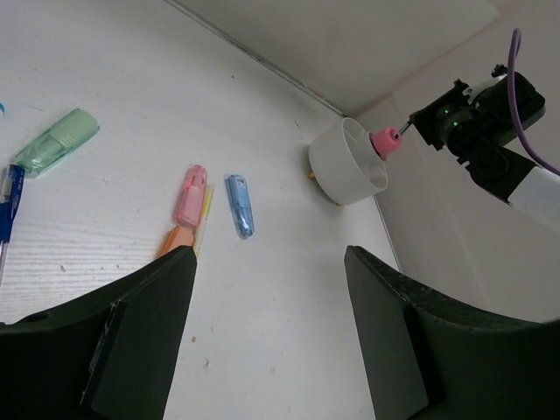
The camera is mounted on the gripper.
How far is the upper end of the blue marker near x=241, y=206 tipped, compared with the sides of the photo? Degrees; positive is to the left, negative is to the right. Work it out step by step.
Ends: upper x=234, y=173; lower x=247, y=239
Result: 11
